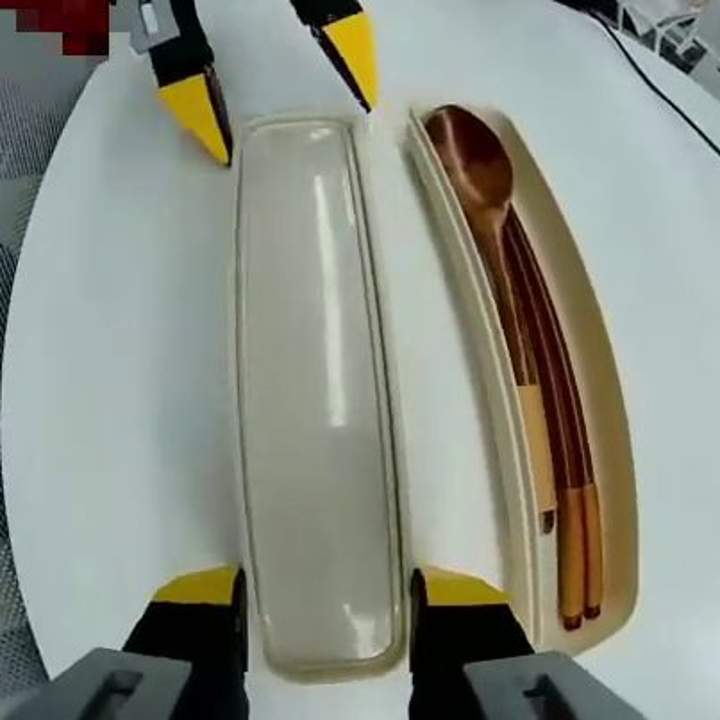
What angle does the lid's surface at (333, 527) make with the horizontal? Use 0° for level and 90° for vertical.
3°
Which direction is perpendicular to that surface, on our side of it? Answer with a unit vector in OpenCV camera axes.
x=0.10, y=-0.30, z=-0.95
